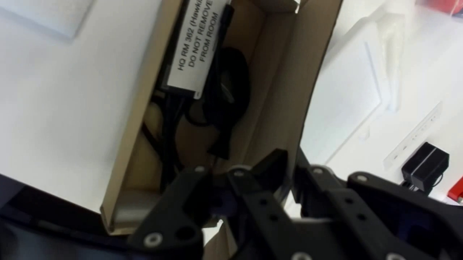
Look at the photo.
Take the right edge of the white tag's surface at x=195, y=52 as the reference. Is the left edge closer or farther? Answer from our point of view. closer
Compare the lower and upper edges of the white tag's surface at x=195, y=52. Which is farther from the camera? lower
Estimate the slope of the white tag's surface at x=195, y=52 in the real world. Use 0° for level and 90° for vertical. 4°
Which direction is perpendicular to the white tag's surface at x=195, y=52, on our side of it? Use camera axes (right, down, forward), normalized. x=0.54, y=0.41, z=-0.73
